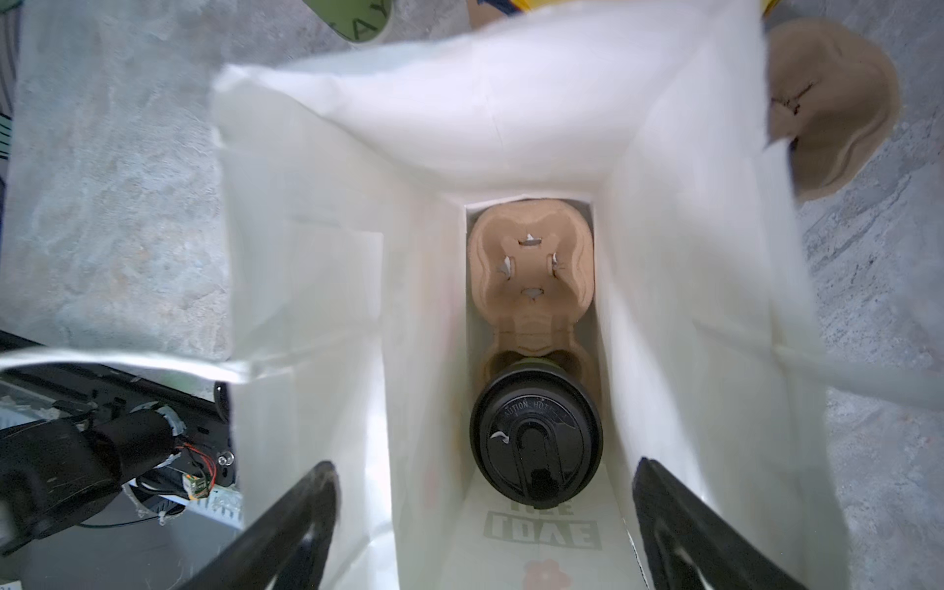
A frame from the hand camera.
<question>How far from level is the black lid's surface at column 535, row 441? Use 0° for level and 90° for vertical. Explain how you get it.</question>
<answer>Normal (right, down, forward): (-0.11, -0.02, -0.99)
Up: (-0.13, 0.08, -0.99)
Result: 6°</answer>
